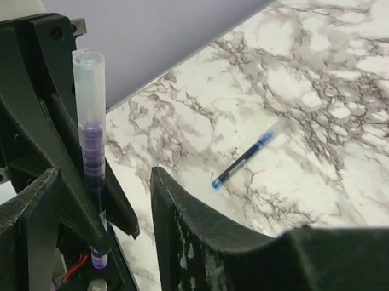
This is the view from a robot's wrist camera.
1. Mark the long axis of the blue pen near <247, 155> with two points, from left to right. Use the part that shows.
<212, 187> and <284, 121>
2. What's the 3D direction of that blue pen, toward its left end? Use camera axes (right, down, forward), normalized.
x=-0.71, y=0.64, z=-0.28
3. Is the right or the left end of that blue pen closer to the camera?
the left end
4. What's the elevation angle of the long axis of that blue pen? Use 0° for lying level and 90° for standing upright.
2 deg
